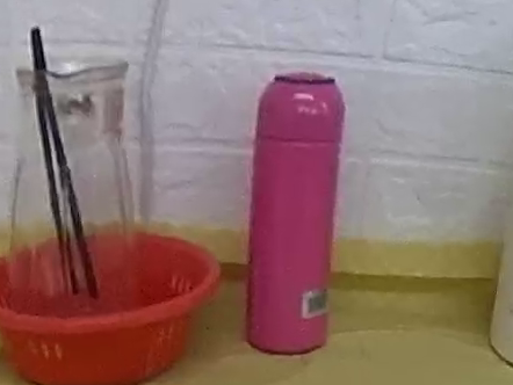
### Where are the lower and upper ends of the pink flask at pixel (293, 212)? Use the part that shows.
(285, 353) and (308, 73)

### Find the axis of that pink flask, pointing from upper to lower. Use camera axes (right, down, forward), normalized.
x=-0.05, y=0.98, z=0.21

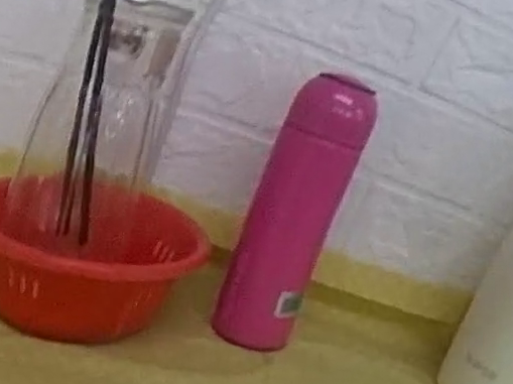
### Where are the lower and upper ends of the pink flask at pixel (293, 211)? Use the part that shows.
(246, 349) and (352, 78)

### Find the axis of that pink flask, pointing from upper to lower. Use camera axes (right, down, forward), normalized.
x=-0.32, y=0.93, z=0.17

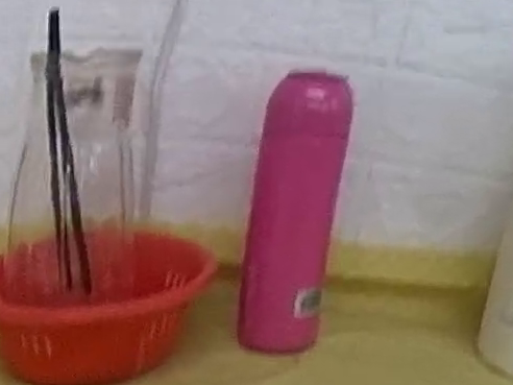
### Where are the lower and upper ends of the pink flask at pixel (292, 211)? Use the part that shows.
(274, 352) and (320, 73)

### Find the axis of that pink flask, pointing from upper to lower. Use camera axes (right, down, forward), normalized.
x=-0.11, y=0.98, z=0.16

